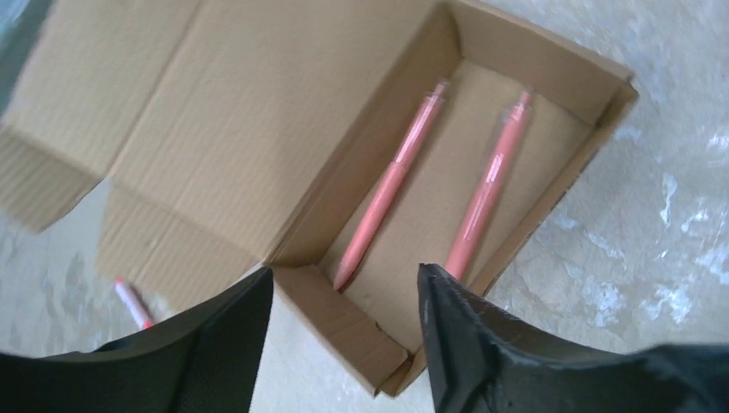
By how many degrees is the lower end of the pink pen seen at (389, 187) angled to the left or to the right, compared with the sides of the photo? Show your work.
Ends: lower (335, 289); upper (445, 80)
Result: 28° left.
